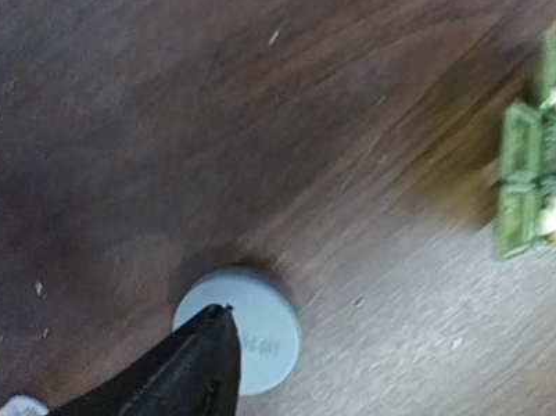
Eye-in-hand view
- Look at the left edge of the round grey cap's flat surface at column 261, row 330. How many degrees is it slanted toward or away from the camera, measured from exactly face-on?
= 4 deg away from the camera
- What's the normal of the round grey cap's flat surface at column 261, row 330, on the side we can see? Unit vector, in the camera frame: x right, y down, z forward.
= [-0.03, -0.05, -1.00]
